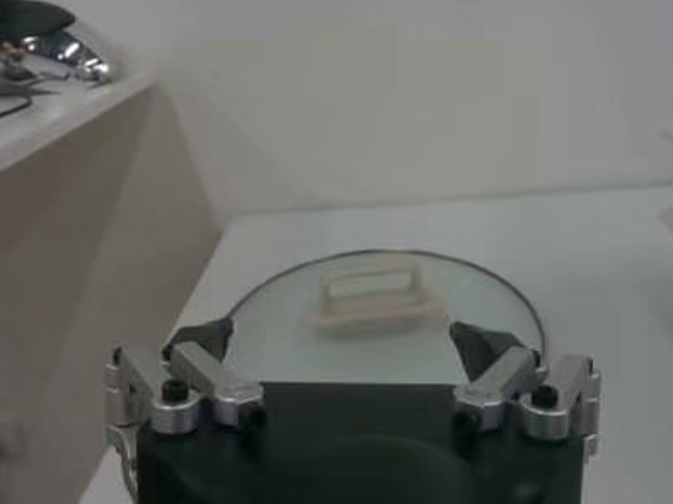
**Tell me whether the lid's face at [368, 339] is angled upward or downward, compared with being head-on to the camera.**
Up

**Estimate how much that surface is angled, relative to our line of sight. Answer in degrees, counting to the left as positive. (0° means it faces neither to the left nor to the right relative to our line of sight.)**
5

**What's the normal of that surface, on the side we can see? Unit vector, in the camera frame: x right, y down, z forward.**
x=-0.09, y=-0.85, z=-0.52

